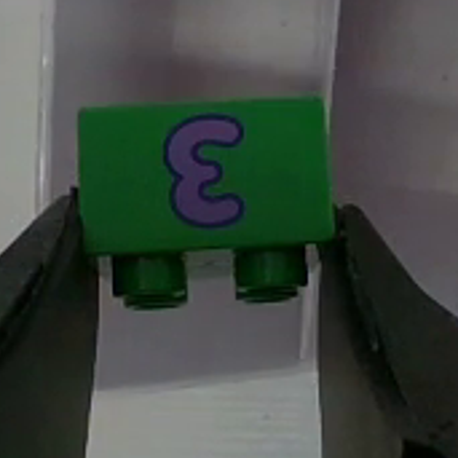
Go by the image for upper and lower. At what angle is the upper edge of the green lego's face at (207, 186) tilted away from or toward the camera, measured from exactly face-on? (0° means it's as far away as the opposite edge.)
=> 4 deg away
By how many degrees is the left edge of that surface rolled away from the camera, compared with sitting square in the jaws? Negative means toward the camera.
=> -1
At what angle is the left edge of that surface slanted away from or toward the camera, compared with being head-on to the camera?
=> 1 deg away
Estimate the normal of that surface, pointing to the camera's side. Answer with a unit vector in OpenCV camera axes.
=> x=0.00, y=-0.03, z=-1.00
